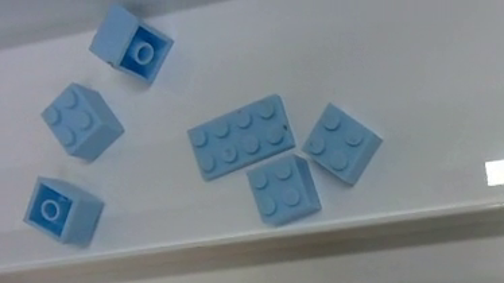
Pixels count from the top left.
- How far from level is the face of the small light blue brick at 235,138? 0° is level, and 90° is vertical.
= 2 degrees
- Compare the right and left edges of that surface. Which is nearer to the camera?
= the right edge
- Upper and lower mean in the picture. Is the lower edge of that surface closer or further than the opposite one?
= closer
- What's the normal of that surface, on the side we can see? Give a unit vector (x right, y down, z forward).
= (-0.49, -0.18, -0.85)
